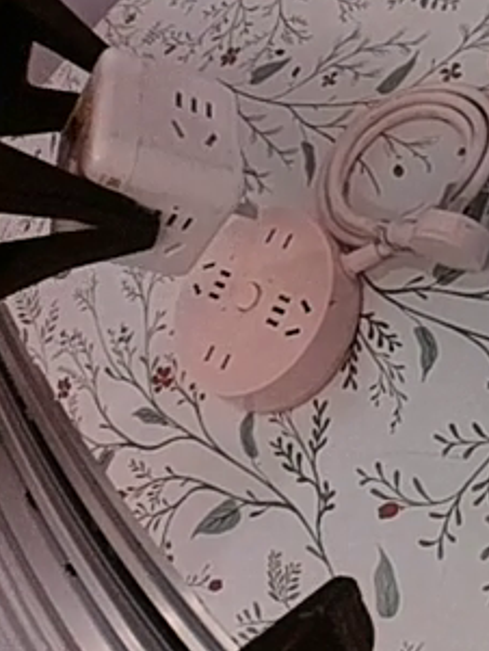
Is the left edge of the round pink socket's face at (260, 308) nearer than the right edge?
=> no
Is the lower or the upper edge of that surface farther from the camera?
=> the upper edge
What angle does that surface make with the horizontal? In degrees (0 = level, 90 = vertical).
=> 1°
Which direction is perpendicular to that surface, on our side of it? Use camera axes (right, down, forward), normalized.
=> [-0.59, -0.38, -0.72]
